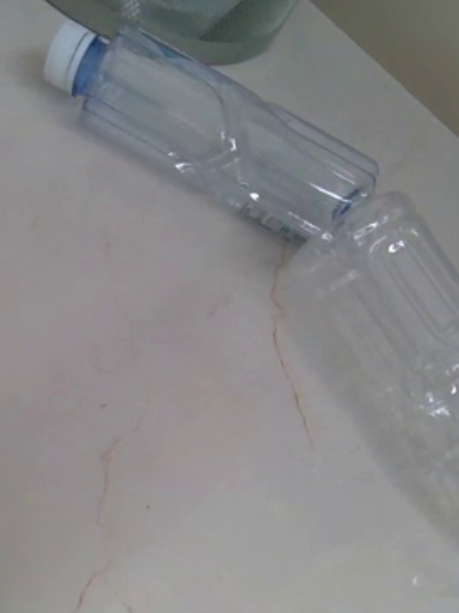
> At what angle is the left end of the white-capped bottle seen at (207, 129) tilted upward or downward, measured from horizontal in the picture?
30 deg upward.
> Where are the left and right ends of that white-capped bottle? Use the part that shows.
(53, 42) and (356, 214)
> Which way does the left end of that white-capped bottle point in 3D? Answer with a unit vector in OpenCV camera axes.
(-0.86, -0.50, -0.09)
